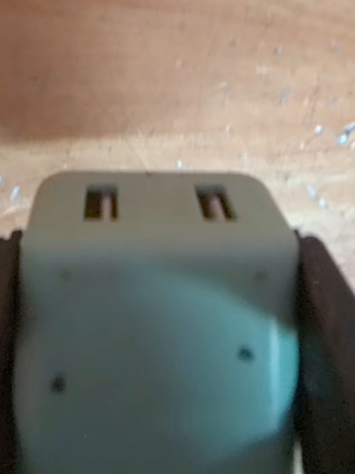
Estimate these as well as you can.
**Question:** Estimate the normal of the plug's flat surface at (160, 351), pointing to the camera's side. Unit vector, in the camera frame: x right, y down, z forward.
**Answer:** x=0.11, y=0.34, z=-0.94

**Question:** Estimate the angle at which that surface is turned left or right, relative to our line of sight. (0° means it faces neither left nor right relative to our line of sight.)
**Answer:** right by 5°

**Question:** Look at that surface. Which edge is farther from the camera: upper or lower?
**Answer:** the lower edge

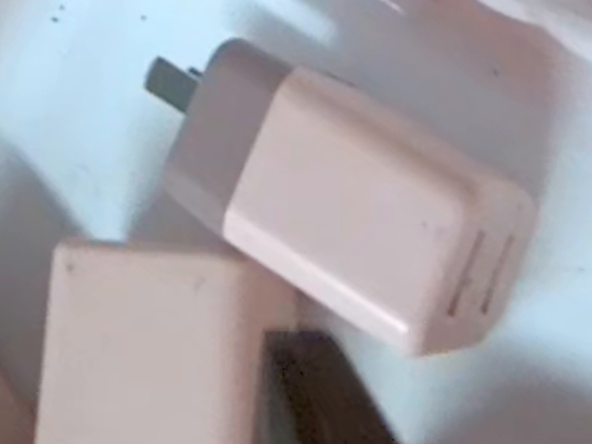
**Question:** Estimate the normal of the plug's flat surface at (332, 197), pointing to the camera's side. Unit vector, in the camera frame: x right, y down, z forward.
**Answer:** x=-0.38, y=0.01, z=-0.92

